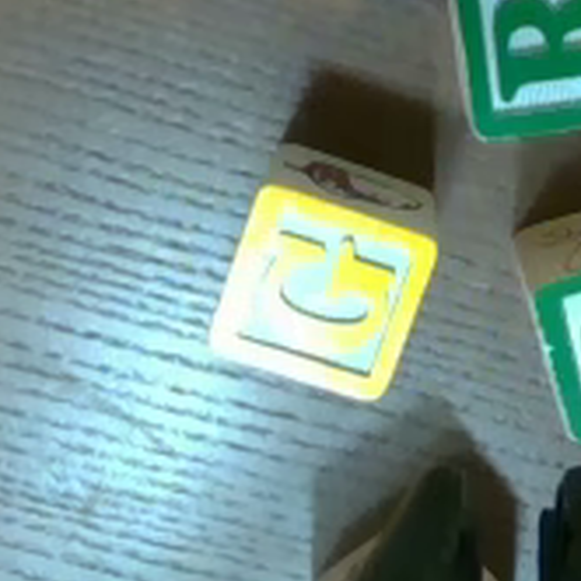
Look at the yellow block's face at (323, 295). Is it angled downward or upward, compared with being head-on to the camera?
Downward.

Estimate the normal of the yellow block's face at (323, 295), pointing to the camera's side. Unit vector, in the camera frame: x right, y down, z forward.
x=-0.11, y=0.37, z=-0.92

